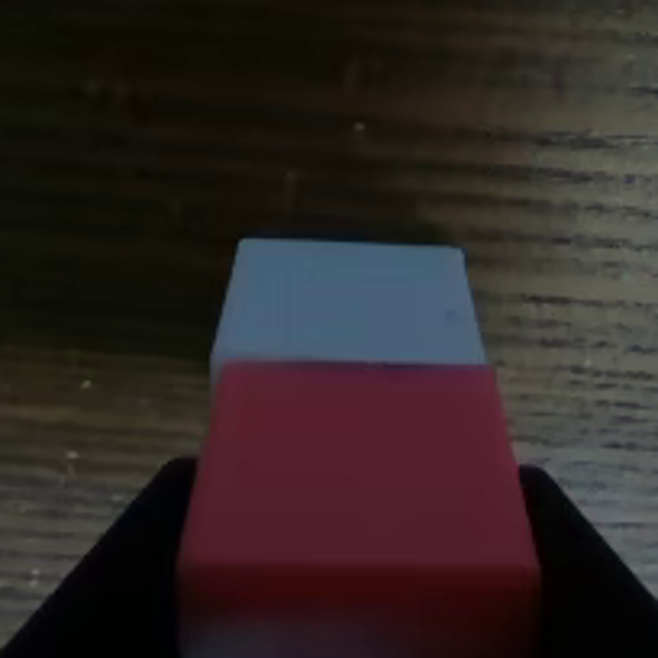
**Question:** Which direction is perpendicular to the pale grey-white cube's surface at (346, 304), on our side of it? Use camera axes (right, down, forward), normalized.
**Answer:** x=0.03, y=-0.88, z=-0.48

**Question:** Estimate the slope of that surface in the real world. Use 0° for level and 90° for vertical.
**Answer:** 89 deg

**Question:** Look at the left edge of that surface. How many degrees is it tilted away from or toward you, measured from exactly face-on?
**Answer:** 5 deg toward me

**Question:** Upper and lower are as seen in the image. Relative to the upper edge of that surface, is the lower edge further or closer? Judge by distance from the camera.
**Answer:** Closer

